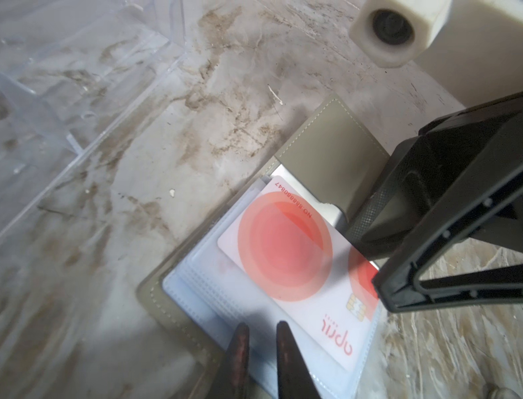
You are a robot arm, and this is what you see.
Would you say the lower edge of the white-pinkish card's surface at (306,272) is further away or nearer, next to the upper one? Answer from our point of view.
Nearer.
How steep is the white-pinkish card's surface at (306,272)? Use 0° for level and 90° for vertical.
2°.
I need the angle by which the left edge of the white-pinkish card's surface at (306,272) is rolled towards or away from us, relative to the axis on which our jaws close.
20° towards.
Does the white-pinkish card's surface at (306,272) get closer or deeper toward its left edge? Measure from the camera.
Closer.
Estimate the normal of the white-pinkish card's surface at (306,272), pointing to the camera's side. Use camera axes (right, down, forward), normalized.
(0.34, -0.39, -0.86)
